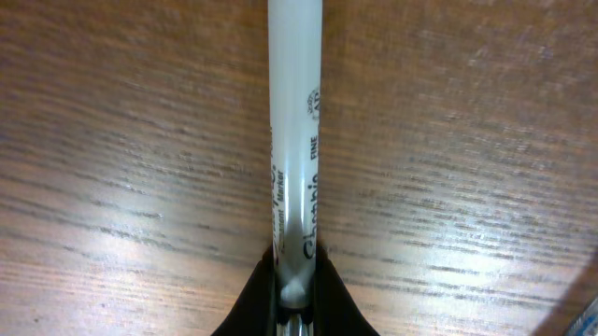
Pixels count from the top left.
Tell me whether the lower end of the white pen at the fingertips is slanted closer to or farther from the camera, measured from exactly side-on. farther from the camera
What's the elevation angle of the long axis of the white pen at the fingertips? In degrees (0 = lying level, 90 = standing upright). 6 deg
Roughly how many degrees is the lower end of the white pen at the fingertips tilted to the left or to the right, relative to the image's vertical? 0 deg
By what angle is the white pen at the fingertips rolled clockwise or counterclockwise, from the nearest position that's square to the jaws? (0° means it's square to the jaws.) 0 deg
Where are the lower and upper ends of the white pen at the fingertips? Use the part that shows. (294, 311) and (294, 0)
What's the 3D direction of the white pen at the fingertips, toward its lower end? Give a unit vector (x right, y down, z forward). x=0.00, y=0.95, z=0.32
